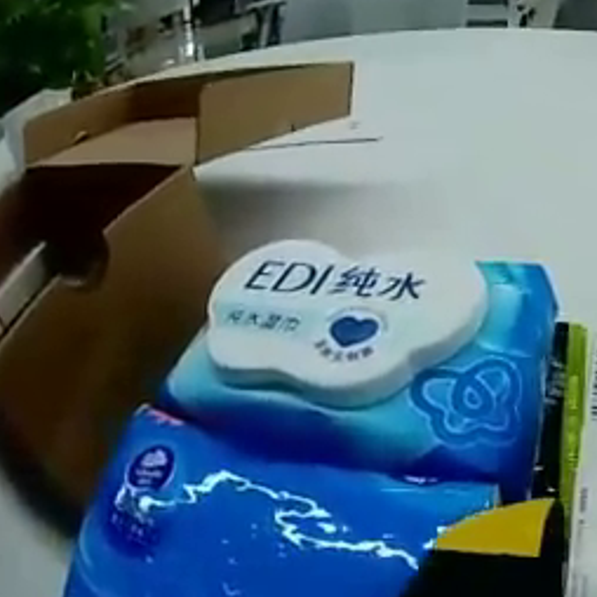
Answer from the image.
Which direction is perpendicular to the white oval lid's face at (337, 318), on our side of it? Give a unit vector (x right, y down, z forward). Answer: [-0.29, -0.77, -0.56]
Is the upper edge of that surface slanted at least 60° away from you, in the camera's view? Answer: no
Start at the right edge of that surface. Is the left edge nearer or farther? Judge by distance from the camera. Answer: farther
